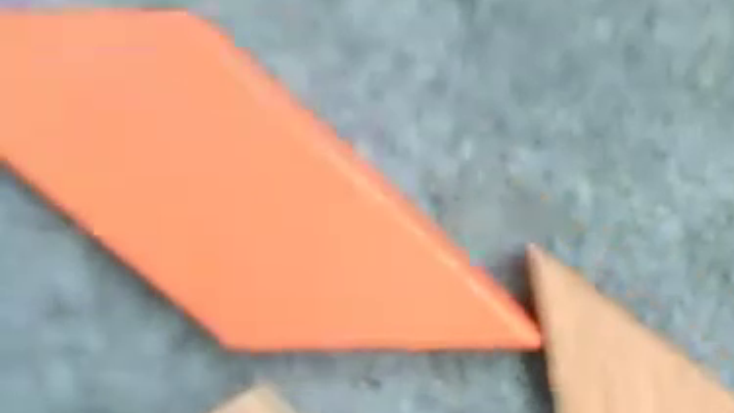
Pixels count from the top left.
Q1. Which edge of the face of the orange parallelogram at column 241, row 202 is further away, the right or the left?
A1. The left edge

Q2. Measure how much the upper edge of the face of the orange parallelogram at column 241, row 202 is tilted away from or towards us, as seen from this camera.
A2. 1 deg away from us

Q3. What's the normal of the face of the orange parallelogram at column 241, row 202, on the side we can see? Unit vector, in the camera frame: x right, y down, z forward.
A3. x=-0.14, y=-0.02, z=-0.99

